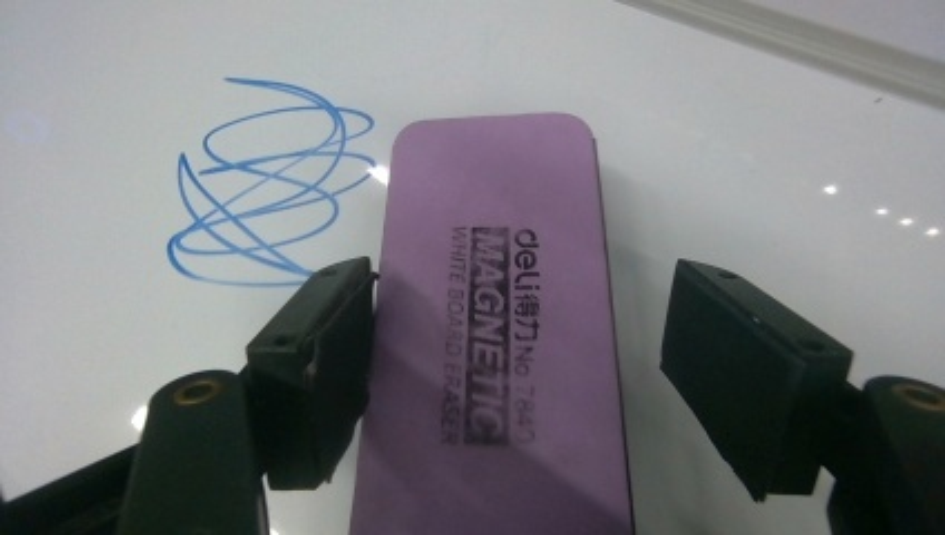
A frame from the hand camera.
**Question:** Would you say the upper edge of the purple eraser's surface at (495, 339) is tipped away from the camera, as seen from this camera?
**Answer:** Yes

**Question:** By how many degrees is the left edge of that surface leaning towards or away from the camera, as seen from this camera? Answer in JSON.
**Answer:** {"direction": "away", "degrees": 6}

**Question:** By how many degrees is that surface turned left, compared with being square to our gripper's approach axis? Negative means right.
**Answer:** 11

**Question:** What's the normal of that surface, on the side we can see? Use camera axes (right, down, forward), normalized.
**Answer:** x=-0.14, y=-0.38, z=-0.91

